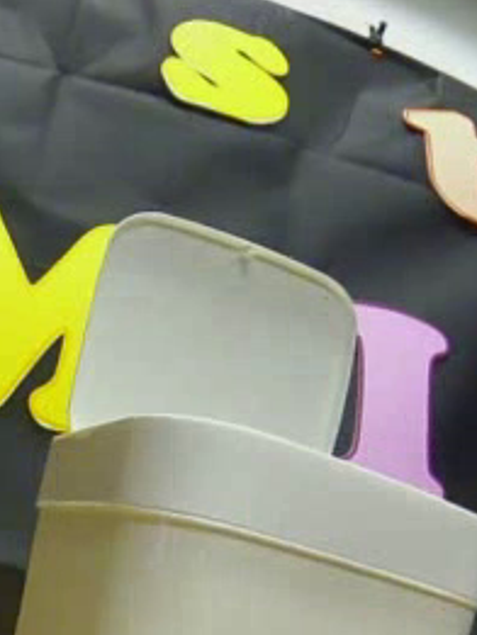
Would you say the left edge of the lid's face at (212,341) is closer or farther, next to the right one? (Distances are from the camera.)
closer

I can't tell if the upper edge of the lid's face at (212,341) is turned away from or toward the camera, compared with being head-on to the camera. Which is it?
away

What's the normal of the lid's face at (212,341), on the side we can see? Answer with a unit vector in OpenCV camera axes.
x=0.45, y=-0.20, z=-0.87

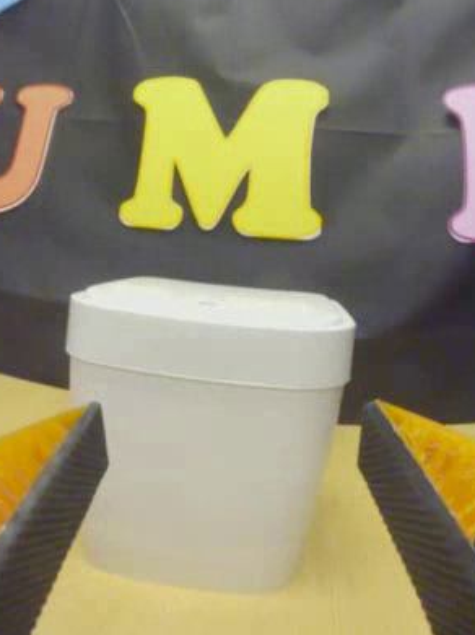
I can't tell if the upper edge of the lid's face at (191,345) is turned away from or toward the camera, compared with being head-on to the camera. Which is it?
toward

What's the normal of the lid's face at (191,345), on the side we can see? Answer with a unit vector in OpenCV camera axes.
x=-0.08, y=0.15, z=-0.98

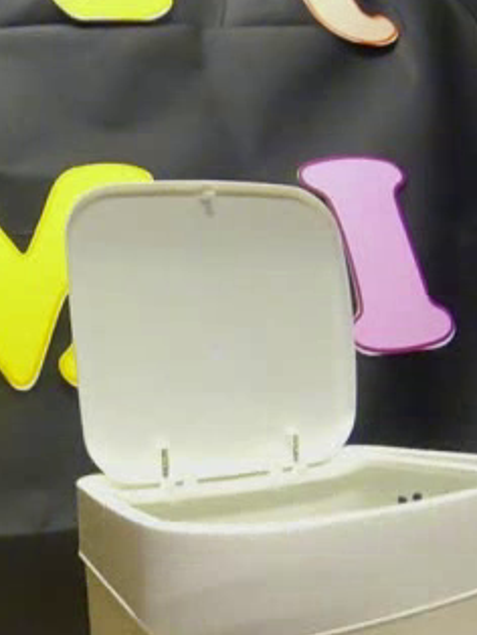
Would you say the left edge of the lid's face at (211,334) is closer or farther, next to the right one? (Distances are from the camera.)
closer

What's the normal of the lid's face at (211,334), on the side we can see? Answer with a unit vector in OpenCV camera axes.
x=0.42, y=-0.09, z=-0.90

